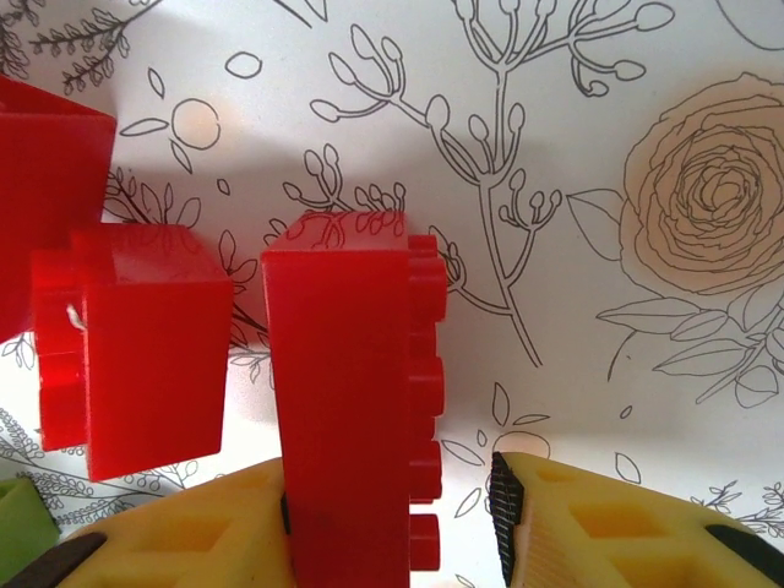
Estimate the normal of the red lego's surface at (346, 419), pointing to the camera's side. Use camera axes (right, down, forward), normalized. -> [0.02, 0.34, -0.94]
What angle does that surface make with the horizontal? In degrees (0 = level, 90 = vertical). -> 4 degrees.
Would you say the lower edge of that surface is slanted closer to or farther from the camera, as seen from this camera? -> Farther from the camera.
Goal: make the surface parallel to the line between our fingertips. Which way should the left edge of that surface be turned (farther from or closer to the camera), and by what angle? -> Turn it farther from the camera by 1 degree.
